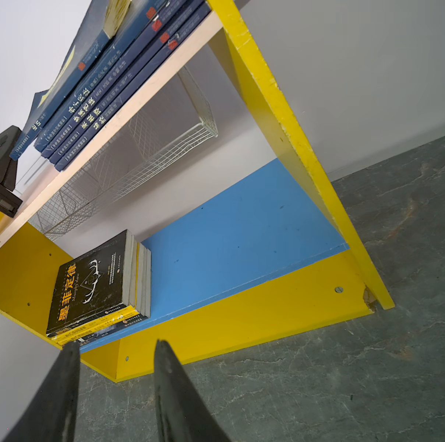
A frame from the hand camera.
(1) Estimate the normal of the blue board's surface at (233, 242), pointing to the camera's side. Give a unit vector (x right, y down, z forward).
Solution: (-0.49, -0.60, -0.63)
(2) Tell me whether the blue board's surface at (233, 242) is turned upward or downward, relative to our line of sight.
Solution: upward
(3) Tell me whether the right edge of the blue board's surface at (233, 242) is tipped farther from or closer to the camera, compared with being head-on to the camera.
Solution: closer to the camera
